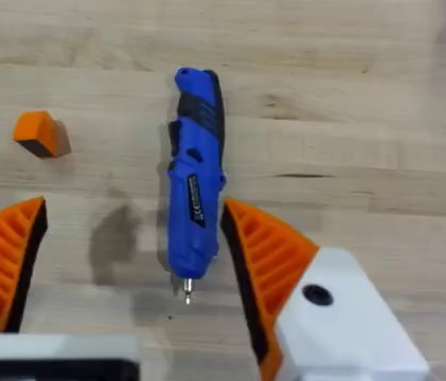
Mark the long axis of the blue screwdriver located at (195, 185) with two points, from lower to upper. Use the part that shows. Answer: (187, 303) and (202, 68)
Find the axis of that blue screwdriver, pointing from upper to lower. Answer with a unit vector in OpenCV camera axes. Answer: x=-0.06, y=0.99, z=-0.15
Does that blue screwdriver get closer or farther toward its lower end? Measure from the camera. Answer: closer
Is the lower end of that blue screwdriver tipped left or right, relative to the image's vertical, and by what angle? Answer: left by 4 deg
